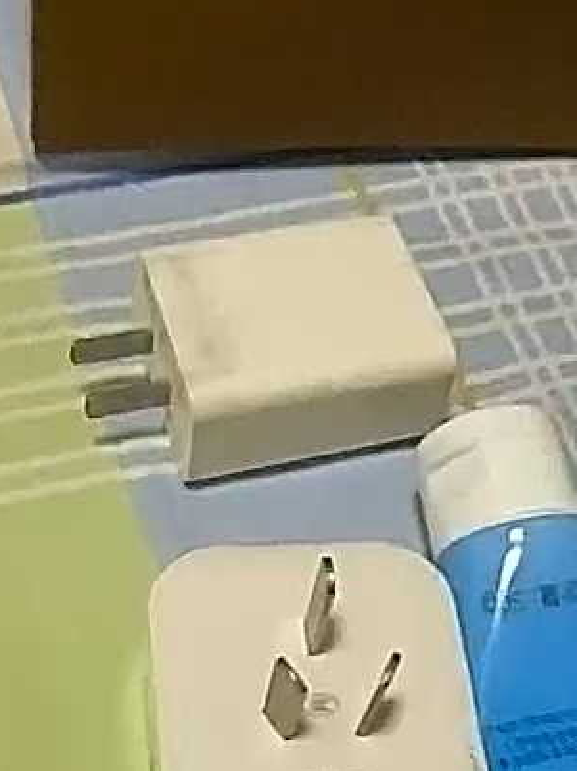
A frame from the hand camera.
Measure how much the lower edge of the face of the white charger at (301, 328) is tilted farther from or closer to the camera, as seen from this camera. 38 deg closer
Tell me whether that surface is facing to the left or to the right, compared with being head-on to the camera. Right
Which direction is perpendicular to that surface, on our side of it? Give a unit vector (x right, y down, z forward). (0.12, -0.57, -0.81)
